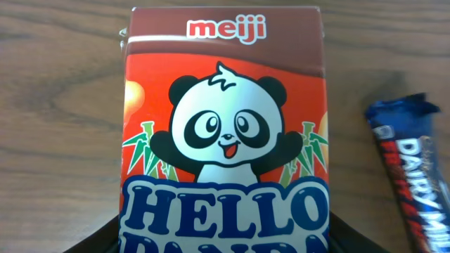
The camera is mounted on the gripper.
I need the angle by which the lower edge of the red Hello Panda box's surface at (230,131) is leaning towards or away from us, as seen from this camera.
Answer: Towards us by 8°
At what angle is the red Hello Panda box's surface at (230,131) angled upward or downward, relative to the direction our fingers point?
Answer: Upward by 34°
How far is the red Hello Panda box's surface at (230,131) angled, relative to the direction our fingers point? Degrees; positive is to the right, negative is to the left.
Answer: -1
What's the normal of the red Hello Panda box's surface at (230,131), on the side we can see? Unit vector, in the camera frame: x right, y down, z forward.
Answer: x=0.00, y=-0.16, z=-0.99
